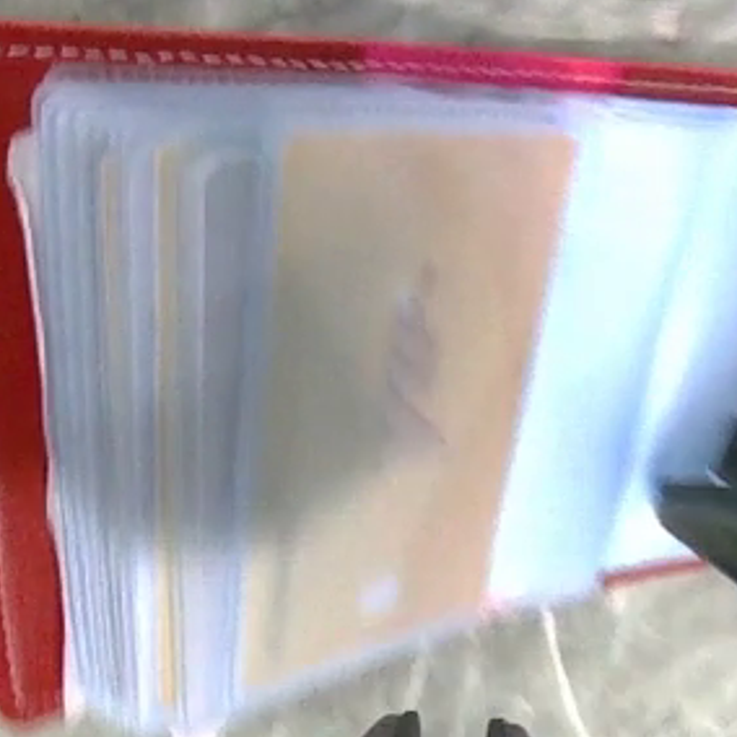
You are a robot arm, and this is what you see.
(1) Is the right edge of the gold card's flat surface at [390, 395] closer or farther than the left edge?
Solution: farther
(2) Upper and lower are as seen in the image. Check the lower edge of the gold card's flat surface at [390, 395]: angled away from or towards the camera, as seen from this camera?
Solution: away from the camera
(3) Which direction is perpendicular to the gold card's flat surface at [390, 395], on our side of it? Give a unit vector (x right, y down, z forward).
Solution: (0.62, 0.36, -0.70)
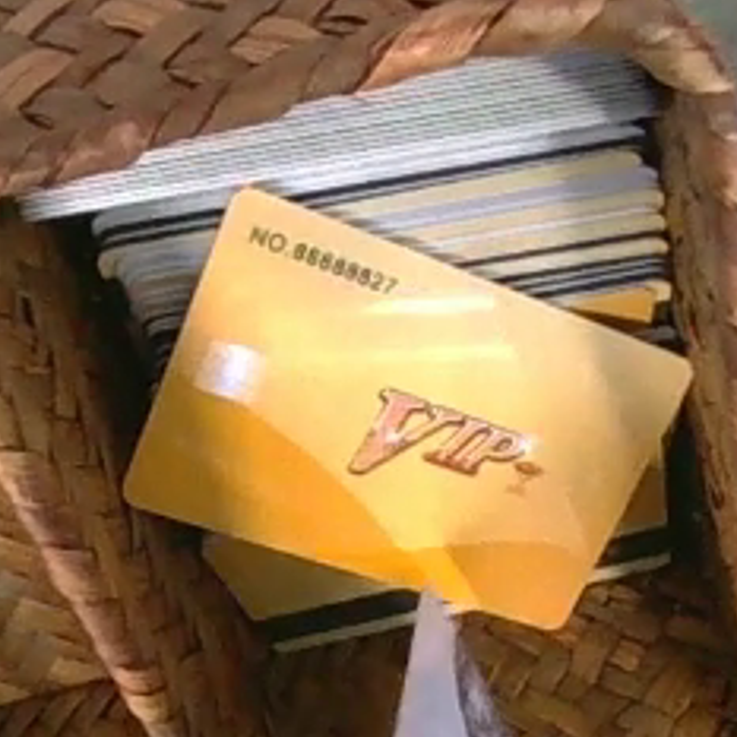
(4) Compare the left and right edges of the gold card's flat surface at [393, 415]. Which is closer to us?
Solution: the left edge
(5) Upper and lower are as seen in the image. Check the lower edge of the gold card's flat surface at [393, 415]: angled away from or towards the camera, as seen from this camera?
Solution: away from the camera
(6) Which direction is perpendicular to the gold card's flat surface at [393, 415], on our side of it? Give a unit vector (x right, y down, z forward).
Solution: (0.26, 0.28, -0.93)
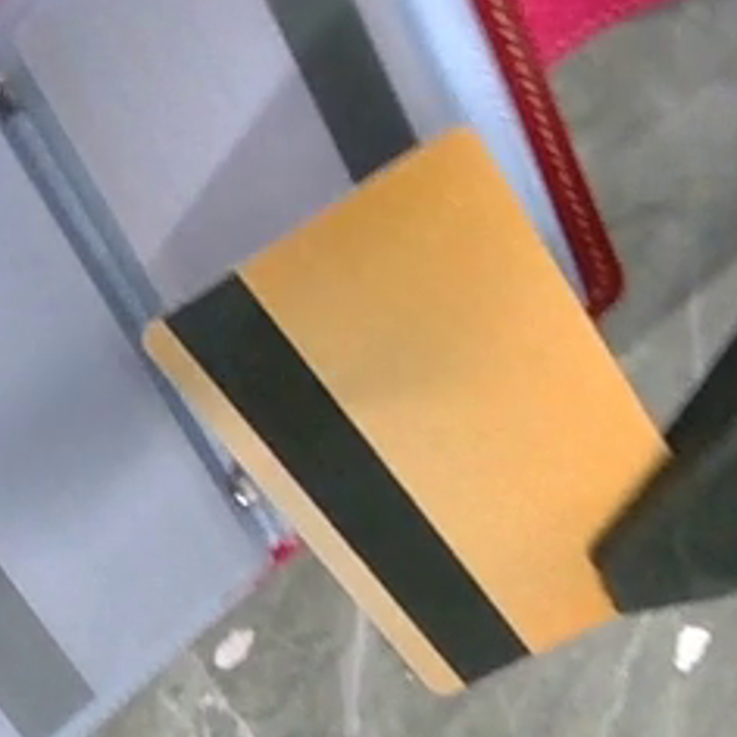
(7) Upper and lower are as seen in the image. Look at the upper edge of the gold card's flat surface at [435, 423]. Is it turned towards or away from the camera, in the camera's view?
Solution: towards the camera
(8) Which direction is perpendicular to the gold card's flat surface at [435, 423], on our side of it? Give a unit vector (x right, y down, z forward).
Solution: (0.15, 0.46, -0.87)
